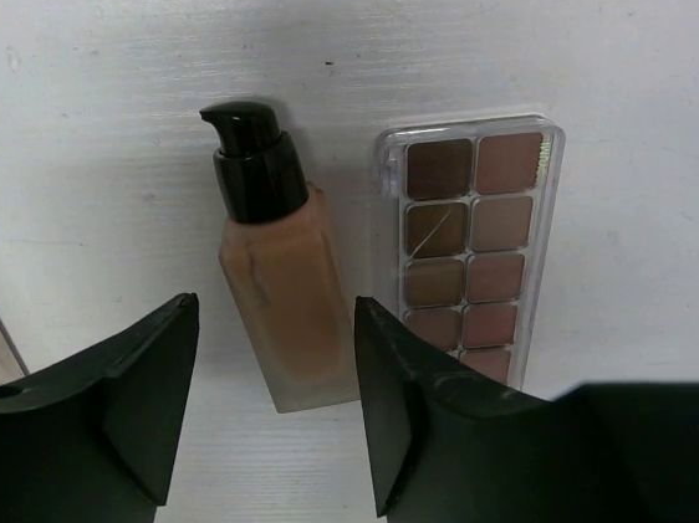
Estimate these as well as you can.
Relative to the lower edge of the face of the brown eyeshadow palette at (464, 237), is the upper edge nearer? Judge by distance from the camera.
Yes.
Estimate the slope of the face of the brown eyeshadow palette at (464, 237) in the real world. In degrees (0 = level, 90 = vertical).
1°.
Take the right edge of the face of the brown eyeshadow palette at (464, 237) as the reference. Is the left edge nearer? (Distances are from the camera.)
Yes.
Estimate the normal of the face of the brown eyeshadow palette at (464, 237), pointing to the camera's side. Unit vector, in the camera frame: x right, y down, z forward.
[0.11, 0.51, -0.85]
